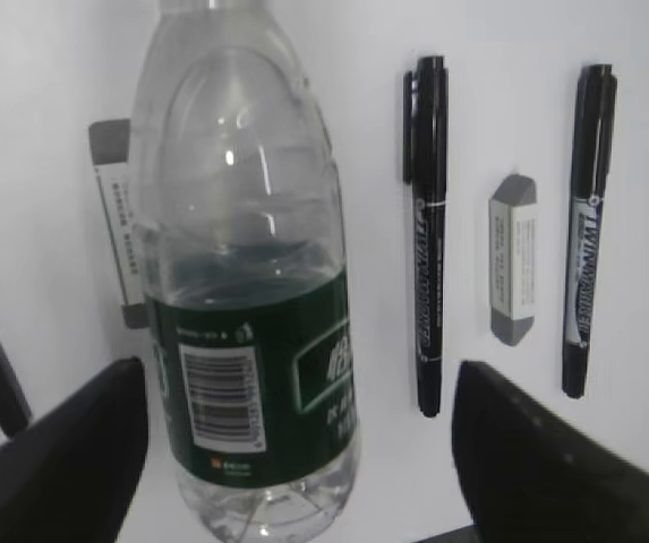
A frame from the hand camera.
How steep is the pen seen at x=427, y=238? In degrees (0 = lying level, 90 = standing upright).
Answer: 0 degrees
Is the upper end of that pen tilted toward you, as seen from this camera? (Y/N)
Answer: Y
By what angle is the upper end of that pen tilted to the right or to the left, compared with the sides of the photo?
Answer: 1 degree to the left
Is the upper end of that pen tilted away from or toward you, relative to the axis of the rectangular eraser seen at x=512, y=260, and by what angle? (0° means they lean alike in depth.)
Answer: 1 degree toward me
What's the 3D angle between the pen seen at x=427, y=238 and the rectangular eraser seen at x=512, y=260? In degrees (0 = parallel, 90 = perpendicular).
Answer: 2 degrees
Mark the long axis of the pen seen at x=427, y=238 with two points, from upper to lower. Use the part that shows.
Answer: x=425, y=57 and x=430, y=416
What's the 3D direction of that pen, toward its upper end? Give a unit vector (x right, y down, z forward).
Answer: x=-0.07, y=-0.93, z=-0.37
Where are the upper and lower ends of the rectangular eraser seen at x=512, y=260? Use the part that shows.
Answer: x=512, y=175 and x=513, y=345
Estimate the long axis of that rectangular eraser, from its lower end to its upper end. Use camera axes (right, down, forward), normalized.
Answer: x=-0.10, y=-0.93, z=-0.34
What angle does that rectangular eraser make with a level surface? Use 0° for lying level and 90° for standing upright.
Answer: 2 degrees
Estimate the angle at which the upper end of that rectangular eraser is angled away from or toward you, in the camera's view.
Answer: 20 degrees toward me
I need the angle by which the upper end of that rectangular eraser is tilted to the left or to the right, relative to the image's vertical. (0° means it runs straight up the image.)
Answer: 0 degrees
